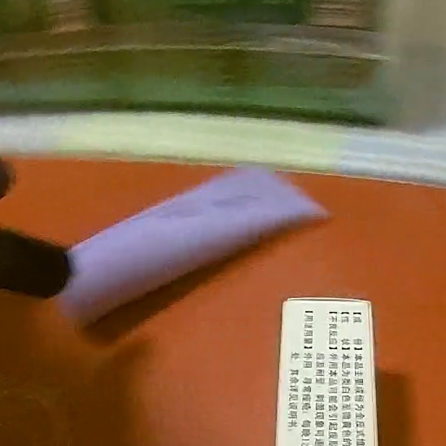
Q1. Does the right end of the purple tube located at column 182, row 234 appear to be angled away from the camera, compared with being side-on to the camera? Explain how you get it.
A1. Ends: right column 310, row 176; left column 57, row 298
Axis, left to right (right, down, forward): x=0.81, y=-0.38, z=0.44
Result: yes

